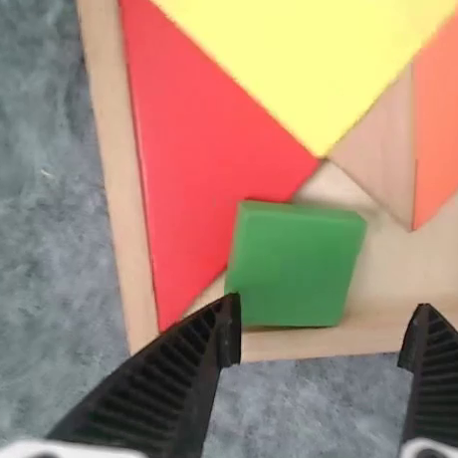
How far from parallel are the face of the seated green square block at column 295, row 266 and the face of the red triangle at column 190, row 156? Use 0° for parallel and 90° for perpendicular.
5 degrees.

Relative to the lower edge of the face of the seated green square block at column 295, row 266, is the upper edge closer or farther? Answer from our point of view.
Closer.

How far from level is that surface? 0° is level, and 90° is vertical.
8 degrees.

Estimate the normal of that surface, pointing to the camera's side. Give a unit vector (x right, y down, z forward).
x=0.02, y=0.36, z=-0.93

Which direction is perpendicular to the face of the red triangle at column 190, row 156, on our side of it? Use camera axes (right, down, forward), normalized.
x=-0.03, y=0.28, z=-0.96

